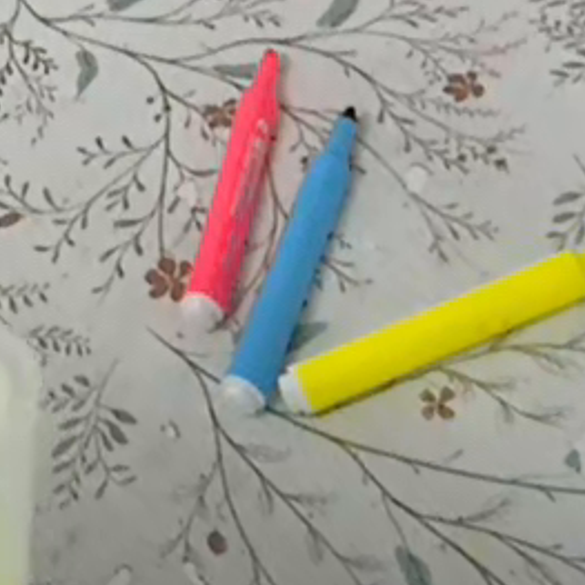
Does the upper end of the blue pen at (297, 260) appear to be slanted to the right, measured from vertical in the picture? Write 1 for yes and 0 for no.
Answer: 1
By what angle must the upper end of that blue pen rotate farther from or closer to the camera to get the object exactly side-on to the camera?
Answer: Turn it 33 deg closer to the camera.
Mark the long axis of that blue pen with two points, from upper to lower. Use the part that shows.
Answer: (353, 114) and (240, 405)
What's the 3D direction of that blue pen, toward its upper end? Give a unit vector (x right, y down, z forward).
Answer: x=0.33, y=-0.79, z=0.53
